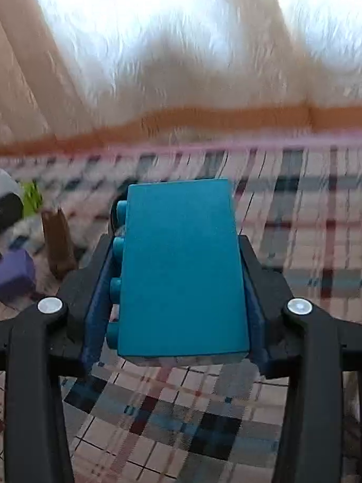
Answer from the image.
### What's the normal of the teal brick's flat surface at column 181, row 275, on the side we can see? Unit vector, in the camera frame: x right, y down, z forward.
[-0.07, -0.42, -0.90]

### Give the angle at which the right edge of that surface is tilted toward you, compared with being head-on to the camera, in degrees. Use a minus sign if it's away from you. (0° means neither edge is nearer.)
4

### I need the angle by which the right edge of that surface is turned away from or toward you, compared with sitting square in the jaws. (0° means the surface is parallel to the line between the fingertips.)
6° toward

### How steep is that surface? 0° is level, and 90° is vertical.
23°

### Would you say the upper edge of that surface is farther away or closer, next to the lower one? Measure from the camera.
Farther away

